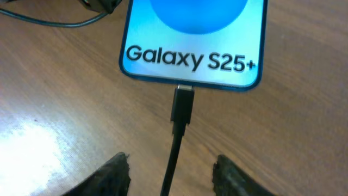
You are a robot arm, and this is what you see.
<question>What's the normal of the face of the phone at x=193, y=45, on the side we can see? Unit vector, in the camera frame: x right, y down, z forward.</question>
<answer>(-0.07, -0.11, -0.99)</answer>
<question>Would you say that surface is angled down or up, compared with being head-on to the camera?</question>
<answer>Up.</answer>
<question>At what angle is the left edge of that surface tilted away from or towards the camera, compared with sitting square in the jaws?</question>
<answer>Away from the camera by 4°.</answer>
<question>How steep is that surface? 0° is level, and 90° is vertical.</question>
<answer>16°.</answer>
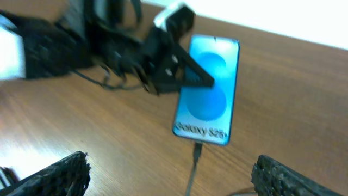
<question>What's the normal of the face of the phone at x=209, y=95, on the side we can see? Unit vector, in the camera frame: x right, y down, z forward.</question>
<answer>(-0.03, -0.30, -0.95)</answer>
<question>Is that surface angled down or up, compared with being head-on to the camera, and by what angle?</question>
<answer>Up by 18°.</answer>
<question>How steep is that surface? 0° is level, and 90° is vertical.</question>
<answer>18°.</answer>
